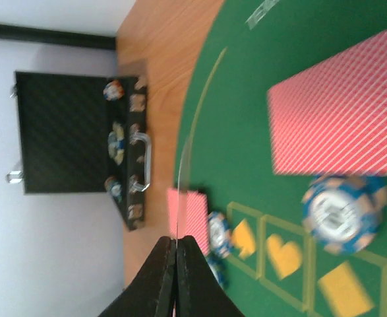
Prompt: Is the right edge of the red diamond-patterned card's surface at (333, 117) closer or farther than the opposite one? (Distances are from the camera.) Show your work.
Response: Normal (right, down, forward): x=-0.91, y=0.06, z=-0.41
Result: closer

